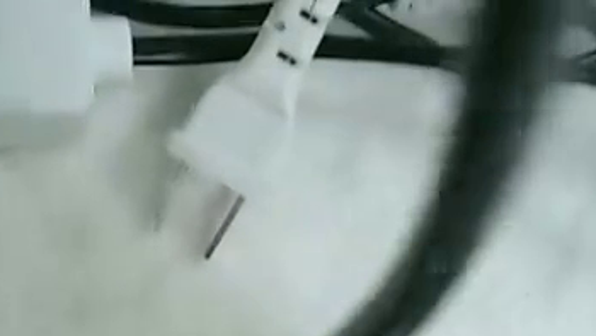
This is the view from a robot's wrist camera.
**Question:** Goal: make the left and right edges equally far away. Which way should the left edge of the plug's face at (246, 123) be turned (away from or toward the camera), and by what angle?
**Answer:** Turn it away from the camera by 3 degrees

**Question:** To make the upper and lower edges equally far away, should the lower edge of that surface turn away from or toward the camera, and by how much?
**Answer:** Turn it toward the camera by 5 degrees

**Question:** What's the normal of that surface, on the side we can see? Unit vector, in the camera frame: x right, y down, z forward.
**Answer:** [0.11, 0.13, -0.98]

